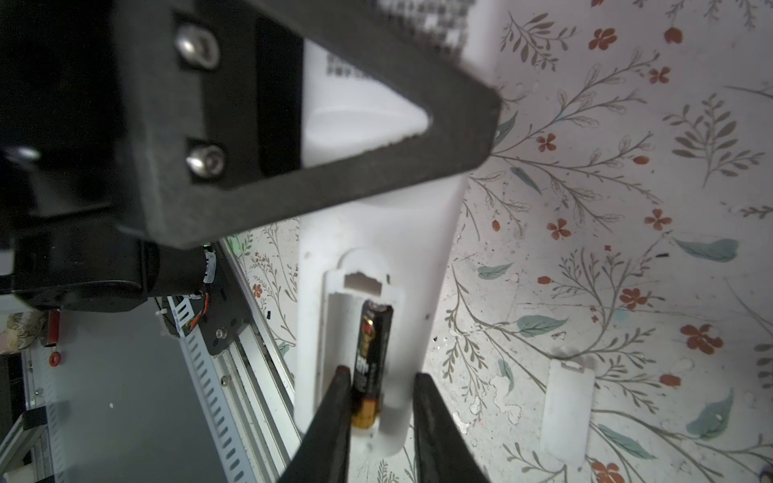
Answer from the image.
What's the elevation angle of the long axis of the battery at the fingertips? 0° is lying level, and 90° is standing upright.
15°
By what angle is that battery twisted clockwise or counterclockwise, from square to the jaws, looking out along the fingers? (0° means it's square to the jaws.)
CW by 9°
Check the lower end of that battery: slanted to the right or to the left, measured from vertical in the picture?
Left
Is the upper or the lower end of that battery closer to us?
Upper
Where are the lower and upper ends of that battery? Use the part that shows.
x=361, y=428 and x=379, y=302
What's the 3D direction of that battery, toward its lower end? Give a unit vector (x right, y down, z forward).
x=-0.15, y=0.96, z=0.24
